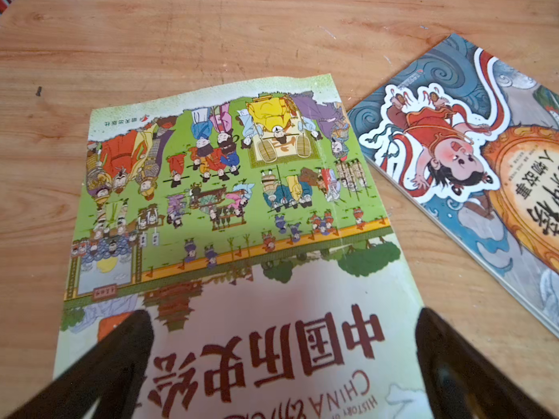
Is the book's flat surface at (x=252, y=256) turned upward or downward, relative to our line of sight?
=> up
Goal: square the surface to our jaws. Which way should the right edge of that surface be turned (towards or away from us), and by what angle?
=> turn it 1 degree towards us
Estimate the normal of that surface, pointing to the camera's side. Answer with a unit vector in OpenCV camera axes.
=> (0.02, -0.36, -0.93)
